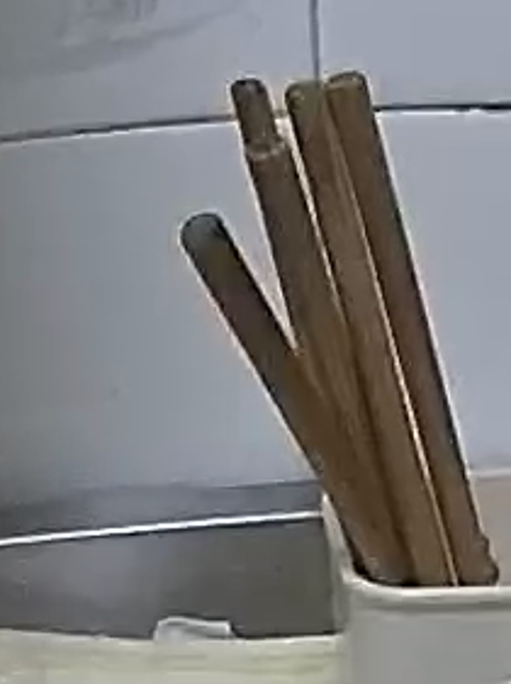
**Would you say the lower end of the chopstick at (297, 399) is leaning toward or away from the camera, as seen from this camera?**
Away from the camera.

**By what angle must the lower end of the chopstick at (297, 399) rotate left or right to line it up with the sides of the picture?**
Turn it left by 29 degrees.

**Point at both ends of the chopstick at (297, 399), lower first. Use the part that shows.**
(398, 581) and (194, 218)

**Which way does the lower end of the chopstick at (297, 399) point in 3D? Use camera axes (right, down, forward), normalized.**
(0.42, 0.74, 0.53)

